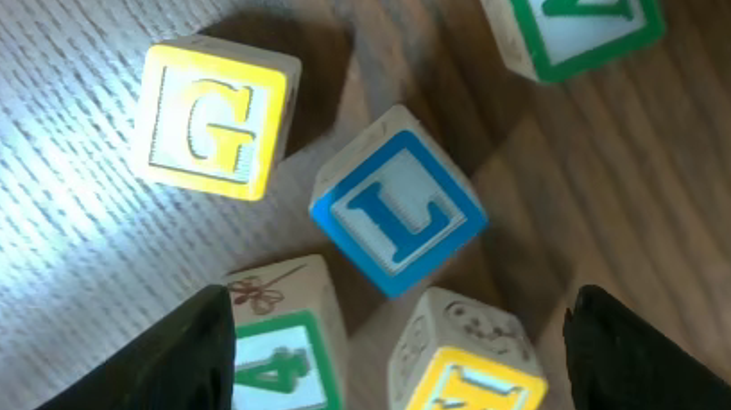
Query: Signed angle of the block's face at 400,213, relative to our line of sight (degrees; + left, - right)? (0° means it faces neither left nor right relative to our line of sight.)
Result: -4
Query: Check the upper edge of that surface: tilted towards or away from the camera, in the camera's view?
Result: towards
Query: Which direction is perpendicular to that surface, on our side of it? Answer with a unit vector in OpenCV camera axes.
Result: x=0.01, y=0.34, z=-0.94
